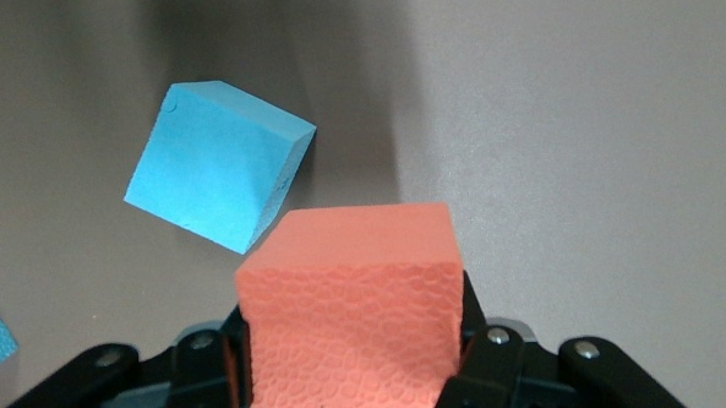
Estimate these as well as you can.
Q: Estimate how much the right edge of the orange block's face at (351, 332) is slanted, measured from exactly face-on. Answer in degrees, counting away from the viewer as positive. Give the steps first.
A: Normal (right, down, forward): x=-0.11, y=0.27, z=-0.96
Result: -8
